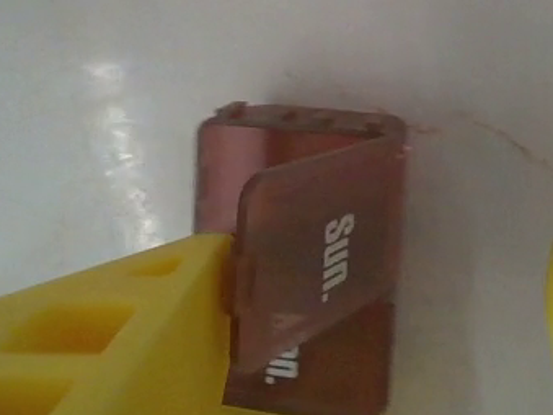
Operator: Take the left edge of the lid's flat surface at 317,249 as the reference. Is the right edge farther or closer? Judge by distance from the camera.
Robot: farther
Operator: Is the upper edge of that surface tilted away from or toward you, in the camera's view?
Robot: toward
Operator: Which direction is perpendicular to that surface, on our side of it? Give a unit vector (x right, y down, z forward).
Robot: x=0.73, y=0.16, z=-0.66
